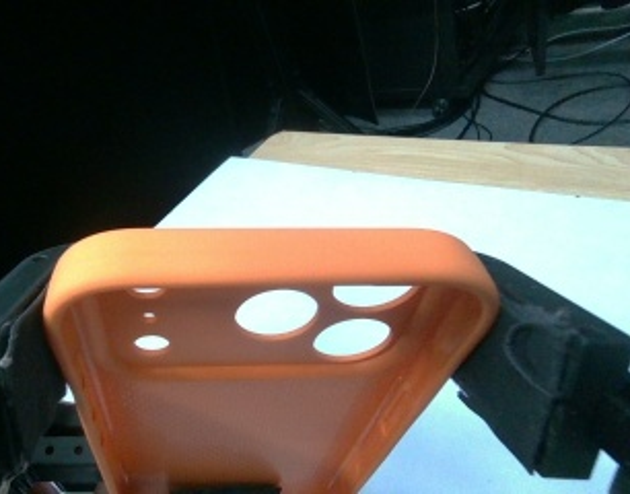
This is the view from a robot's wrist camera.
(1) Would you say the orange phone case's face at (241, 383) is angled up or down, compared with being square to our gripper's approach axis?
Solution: Down
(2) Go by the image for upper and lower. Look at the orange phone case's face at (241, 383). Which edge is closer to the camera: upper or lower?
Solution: The upper edge
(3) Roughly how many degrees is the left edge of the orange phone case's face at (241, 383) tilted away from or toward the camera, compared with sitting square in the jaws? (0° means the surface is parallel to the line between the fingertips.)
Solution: Toward the camera by 1 deg
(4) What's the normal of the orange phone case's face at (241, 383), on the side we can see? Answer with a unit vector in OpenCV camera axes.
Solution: x=0.18, y=0.65, z=-0.74
